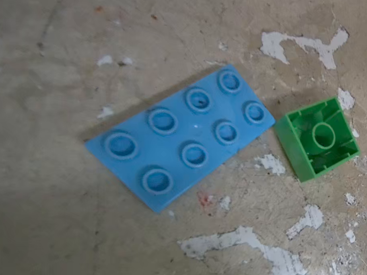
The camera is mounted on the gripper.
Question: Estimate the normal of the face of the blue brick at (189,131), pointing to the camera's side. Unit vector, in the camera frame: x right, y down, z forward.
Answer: (0.03, -0.27, -0.96)

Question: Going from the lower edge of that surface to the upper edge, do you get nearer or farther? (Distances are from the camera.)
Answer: farther

